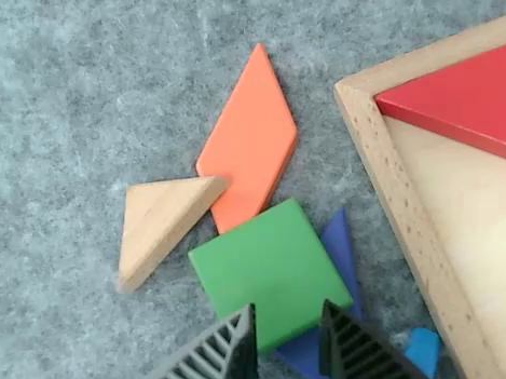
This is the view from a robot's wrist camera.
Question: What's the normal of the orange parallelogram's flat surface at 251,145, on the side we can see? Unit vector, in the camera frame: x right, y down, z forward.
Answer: [-0.20, -0.36, -0.91]

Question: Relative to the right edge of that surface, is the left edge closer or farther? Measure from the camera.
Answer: Farther.

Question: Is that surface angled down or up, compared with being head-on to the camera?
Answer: Up.

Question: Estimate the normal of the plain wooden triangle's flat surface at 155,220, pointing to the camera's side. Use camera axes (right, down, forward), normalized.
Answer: [-0.41, -0.38, -0.83]

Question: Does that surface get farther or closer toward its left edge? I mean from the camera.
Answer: Farther.

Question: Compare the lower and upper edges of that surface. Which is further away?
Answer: The upper edge.

